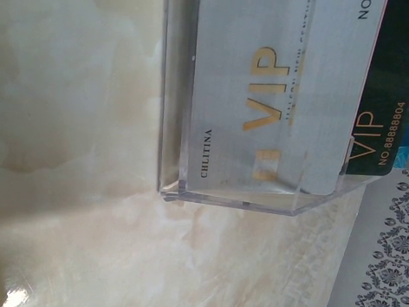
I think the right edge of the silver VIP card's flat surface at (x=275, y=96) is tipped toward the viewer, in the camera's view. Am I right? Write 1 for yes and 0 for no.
0
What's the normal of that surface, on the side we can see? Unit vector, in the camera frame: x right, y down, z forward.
[0.12, 0.25, -0.96]
